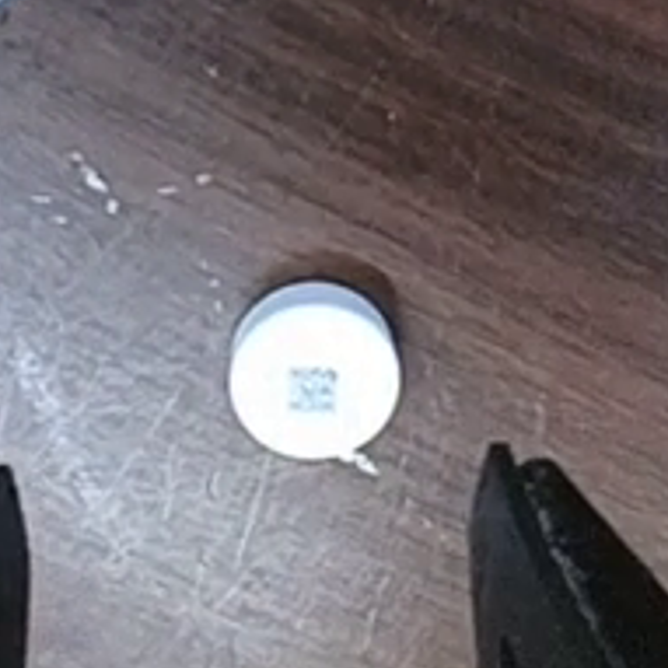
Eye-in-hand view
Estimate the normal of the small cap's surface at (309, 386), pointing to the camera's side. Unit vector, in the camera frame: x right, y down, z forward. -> x=0.01, y=0.26, z=-0.97
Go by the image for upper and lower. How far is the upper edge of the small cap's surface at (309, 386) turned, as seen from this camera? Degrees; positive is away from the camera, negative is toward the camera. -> -18
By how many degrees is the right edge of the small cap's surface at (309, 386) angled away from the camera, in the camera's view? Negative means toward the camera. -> 0
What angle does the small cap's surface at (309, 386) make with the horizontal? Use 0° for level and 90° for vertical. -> 4 degrees
